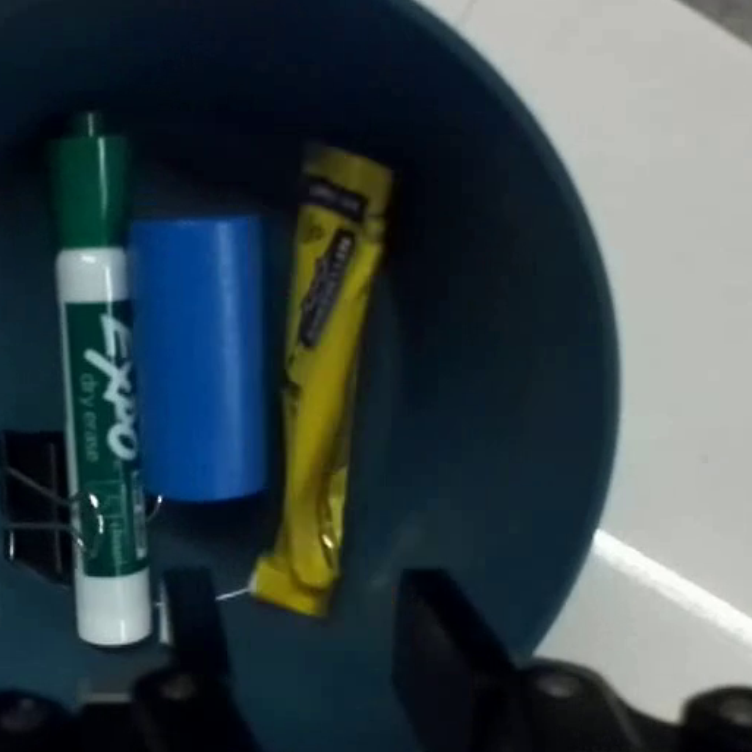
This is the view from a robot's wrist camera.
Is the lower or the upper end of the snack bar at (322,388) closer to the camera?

upper

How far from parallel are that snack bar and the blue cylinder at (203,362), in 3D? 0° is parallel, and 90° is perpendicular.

6°

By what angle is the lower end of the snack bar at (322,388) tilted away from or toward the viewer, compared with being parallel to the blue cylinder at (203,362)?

away by 3°

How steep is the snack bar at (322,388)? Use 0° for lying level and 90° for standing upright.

4°

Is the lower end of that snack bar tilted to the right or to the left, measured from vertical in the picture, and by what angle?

left by 6°

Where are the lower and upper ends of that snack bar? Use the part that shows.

(298,614) and (347,149)

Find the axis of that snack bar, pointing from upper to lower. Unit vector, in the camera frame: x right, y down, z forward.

[-0.10, 0.96, 0.25]

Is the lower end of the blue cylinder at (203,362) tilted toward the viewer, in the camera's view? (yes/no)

no

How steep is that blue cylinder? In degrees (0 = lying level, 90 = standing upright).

1°

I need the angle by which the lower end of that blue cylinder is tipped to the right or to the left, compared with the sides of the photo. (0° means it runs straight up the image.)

right by 2°

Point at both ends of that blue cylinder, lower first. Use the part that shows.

(206,503) and (199,215)

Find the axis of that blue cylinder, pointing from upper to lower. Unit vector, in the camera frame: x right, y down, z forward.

[-0.01, 0.98, 0.20]

